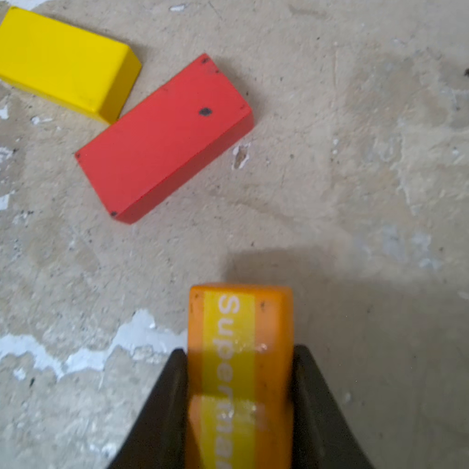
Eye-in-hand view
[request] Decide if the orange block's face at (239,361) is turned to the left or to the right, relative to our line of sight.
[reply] left
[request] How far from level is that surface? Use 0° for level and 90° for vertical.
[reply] 9°
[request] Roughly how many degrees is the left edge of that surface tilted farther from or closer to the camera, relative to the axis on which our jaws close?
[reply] 13° farther
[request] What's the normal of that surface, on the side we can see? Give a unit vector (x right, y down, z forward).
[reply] x=-0.21, y=0.04, z=-0.98
